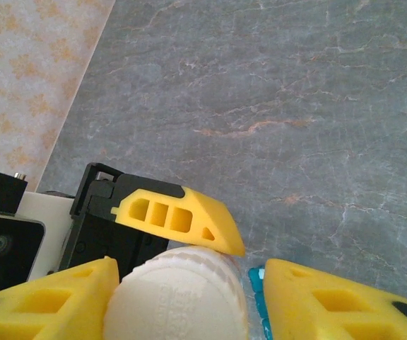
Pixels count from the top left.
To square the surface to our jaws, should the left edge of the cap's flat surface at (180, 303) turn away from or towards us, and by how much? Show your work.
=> Normal (right, down, forward): (-0.01, -0.39, -0.92)
Line between the fingertips: (1.00, 0.00, 0.04)
Result: Turn it towards us by 3°.
